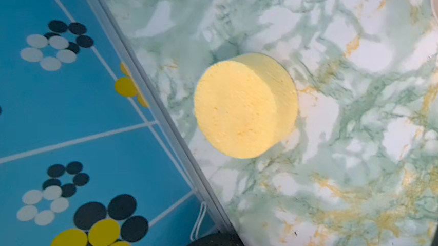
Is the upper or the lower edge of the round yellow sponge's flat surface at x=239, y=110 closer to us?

upper

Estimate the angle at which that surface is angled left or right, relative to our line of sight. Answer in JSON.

{"direction": "left", "degrees": 42}

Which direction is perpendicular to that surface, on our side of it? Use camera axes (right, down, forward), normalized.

x=-0.67, y=0.33, z=-0.67

